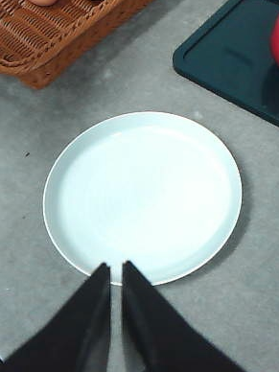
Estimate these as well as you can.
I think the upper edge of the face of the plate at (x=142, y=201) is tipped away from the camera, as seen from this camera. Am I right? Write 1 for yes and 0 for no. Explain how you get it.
Normal (right, down, forward): (-0.12, -0.48, -0.87)
Result: 1
